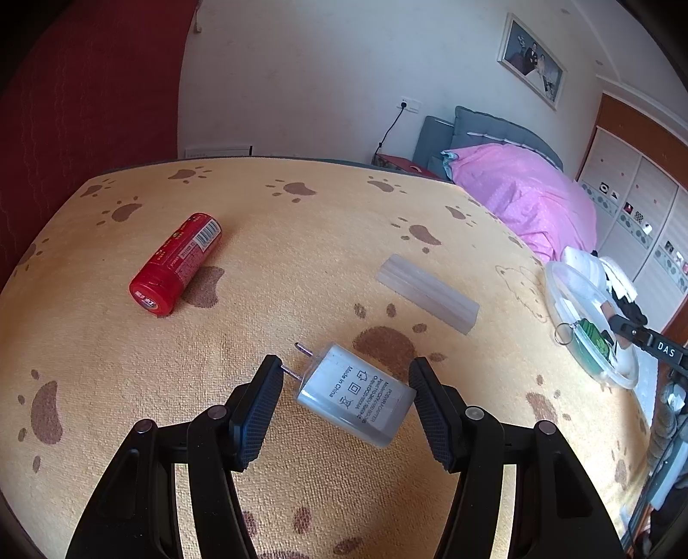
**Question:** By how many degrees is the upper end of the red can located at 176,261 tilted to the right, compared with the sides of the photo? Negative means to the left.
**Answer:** 36

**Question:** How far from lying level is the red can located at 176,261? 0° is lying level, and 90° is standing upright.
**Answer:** 2 degrees

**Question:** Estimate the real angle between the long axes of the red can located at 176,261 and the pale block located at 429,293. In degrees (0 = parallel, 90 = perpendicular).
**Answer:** 58 degrees

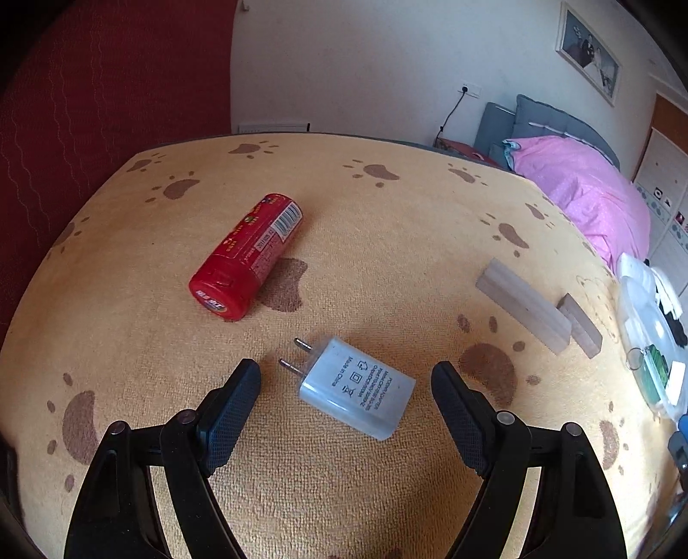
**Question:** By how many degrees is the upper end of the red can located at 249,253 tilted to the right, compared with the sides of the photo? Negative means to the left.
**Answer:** 35

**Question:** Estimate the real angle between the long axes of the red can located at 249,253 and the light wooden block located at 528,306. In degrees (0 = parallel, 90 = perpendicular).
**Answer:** 59 degrees

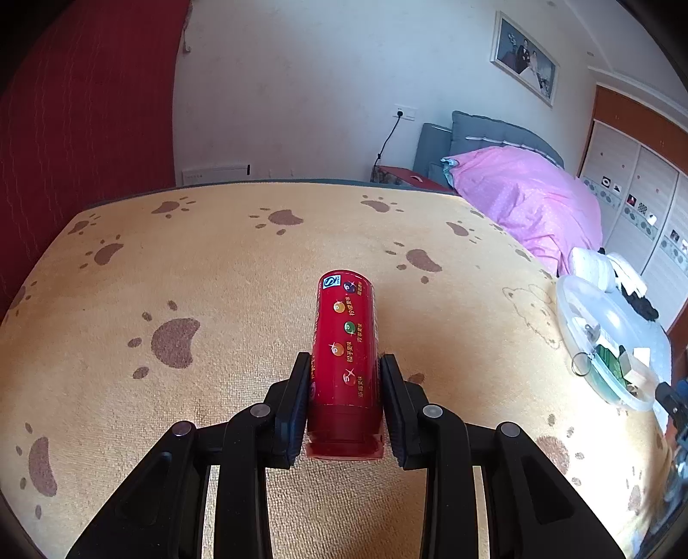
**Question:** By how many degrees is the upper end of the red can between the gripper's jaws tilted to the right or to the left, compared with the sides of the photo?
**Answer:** 1 degree right

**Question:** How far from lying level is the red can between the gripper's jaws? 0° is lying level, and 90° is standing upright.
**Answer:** 10 degrees

